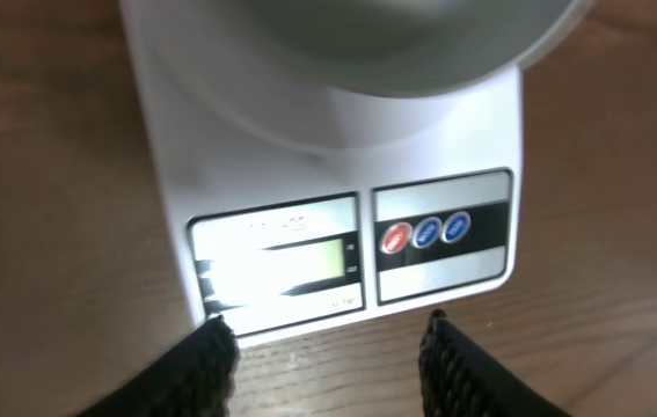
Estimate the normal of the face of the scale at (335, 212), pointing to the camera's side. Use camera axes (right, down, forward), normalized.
x=0.24, y=0.27, z=-0.93
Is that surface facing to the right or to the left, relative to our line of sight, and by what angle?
16 degrees right
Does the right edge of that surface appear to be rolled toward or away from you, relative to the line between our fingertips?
away
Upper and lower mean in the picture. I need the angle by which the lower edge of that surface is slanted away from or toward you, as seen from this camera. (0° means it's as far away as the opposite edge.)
17 degrees away
